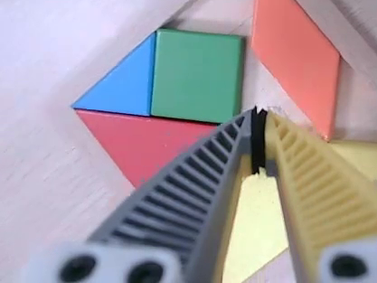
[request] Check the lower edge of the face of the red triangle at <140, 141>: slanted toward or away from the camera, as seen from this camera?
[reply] away
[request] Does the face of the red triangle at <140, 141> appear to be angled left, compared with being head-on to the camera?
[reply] yes
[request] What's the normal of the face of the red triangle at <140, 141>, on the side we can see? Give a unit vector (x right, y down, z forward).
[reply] [-0.34, 0.29, -0.89]
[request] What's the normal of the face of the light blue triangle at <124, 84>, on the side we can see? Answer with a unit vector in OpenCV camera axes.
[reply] [-0.35, 0.23, -0.91]
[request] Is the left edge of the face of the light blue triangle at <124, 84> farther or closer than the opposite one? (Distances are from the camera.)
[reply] farther
